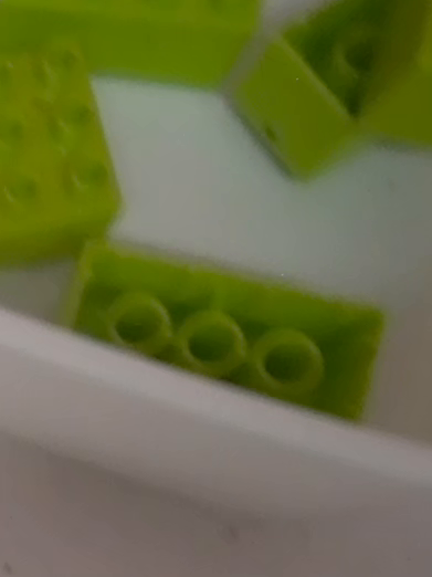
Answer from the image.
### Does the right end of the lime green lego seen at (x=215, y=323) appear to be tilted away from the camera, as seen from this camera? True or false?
True.

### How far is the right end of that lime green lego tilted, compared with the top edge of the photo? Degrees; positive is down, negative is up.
17

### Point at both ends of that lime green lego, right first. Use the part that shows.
(x=387, y=375) and (x=70, y=280)

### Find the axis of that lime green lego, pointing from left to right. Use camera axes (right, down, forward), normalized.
(0.89, 0.37, 0.26)

